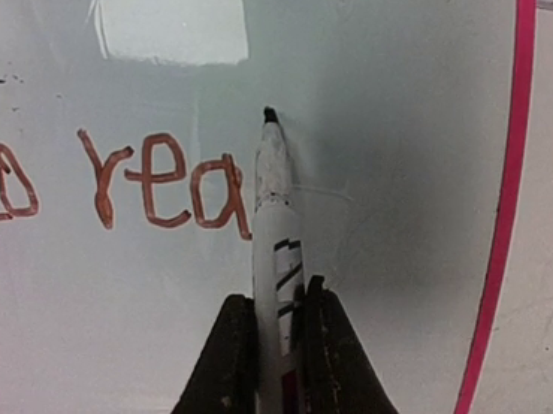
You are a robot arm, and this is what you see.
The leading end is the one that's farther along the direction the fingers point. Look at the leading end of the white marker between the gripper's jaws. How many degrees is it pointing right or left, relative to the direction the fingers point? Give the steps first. Ends: upper (269,108); lower (285,413)
Axis, lower to upper (right, down, forward): x=-0.03, y=-0.59, z=0.81
Fingers: x=0.00, y=-0.68, z=0.73
Result: left by 2 degrees
